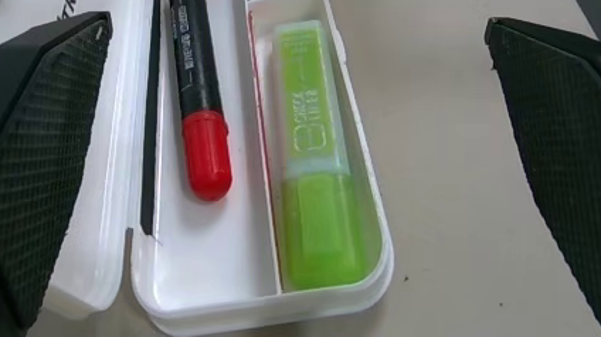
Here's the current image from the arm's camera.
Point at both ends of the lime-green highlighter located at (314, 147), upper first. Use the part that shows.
(301, 21) and (330, 287)

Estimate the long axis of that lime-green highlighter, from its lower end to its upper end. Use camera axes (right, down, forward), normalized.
[-0.07, -0.87, 0.50]

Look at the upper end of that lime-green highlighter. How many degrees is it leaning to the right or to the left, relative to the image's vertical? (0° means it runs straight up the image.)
6 deg left

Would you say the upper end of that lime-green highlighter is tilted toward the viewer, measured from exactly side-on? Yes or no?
No

